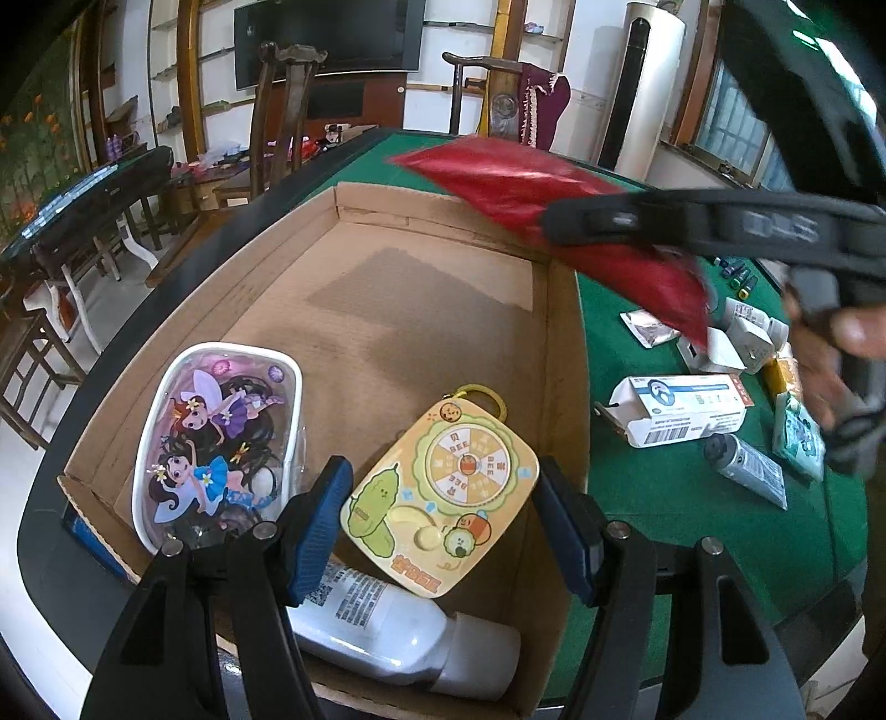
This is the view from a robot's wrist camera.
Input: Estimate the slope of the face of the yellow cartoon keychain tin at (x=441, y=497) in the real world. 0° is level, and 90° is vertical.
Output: 11 degrees
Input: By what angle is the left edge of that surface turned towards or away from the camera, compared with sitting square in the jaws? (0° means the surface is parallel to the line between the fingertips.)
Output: away from the camera by 1 degree
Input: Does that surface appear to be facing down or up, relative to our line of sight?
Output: up
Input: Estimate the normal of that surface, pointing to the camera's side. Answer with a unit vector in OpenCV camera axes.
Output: (0.01, -0.54, -0.84)
